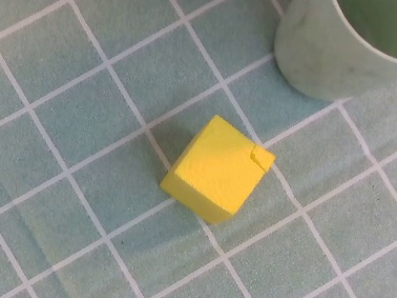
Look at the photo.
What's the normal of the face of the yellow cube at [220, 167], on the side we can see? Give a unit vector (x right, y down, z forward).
(0.26, -0.25, -0.93)
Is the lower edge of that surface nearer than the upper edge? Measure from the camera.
Yes.
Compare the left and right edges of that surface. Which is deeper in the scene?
The right edge.
